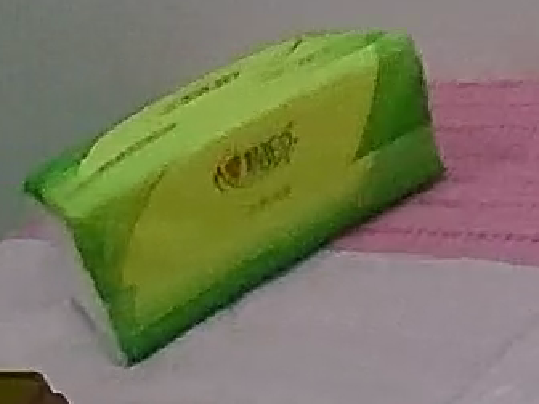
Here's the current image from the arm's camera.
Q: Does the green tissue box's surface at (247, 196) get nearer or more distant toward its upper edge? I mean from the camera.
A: nearer
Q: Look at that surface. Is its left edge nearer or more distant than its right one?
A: nearer
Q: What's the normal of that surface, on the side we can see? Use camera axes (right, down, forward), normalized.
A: (0.38, 0.16, -0.91)
